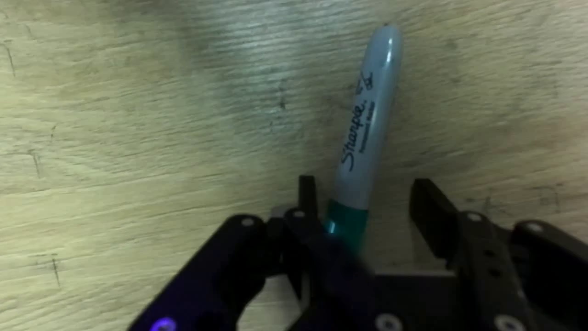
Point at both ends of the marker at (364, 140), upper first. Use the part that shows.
(388, 25) and (341, 247)
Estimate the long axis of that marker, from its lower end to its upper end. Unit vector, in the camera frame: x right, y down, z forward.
[0.19, -0.98, -0.10]
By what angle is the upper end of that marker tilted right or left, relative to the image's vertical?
12 degrees right
